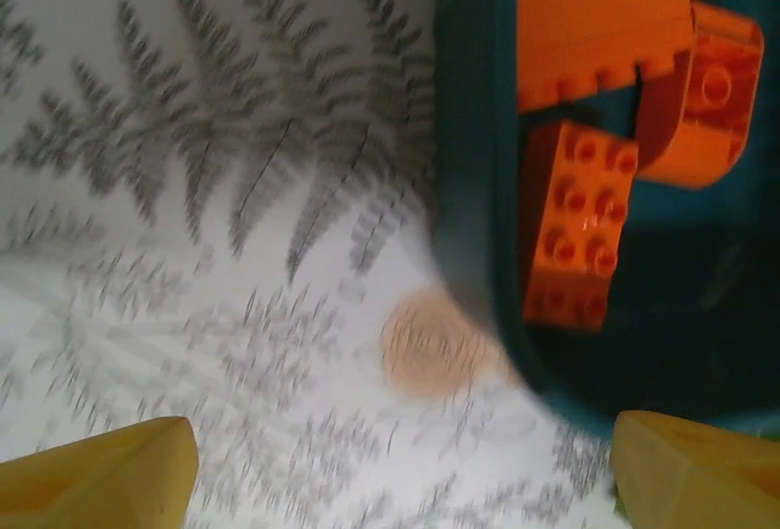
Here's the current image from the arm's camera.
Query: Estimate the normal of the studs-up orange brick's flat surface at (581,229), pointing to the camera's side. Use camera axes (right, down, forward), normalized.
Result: (0.19, 0.11, -0.98)
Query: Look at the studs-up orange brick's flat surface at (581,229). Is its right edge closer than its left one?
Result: no
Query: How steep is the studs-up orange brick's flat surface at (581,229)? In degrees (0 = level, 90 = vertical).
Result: 5°
